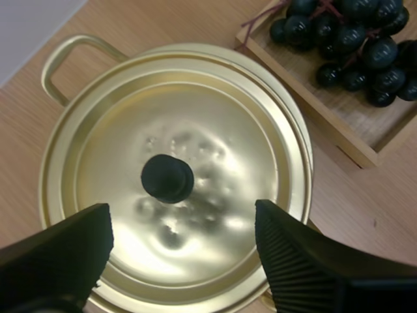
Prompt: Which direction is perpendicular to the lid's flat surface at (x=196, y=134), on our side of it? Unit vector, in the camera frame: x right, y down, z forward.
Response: (-0.06, -0.13, -0.99)

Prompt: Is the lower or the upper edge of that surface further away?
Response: upper

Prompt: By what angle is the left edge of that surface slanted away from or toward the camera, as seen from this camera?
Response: away by 6°

